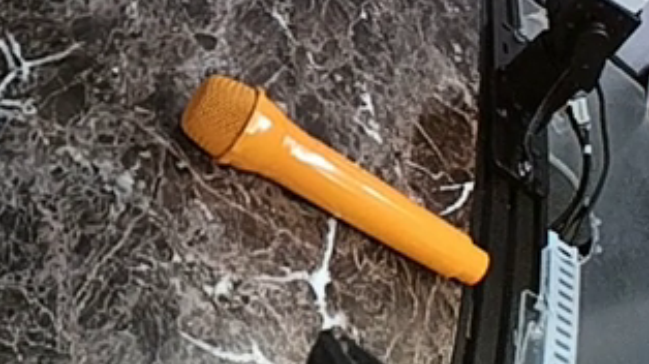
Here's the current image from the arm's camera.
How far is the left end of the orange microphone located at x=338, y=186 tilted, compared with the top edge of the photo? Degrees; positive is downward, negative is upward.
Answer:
-31
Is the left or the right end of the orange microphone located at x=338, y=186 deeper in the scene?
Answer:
Right
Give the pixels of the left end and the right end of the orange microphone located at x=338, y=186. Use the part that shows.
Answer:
x=192, y=98 and x=484, y=275
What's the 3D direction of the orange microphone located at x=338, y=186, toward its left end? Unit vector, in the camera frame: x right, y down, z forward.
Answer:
(-0.77, -0.46, -0.44)
